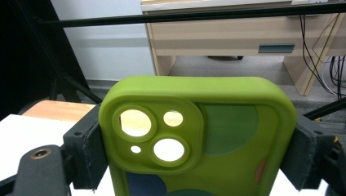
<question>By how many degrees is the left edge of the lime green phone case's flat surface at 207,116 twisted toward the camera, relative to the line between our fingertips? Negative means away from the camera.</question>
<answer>-3</answer>
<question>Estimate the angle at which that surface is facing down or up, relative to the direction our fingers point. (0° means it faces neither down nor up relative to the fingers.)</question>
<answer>Down by 6 deg.</answer>
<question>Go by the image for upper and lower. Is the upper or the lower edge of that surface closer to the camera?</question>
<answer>The upper edge.</answer>
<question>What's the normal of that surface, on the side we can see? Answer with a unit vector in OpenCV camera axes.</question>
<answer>(-0.04, 0.39, -0.92)</answer>
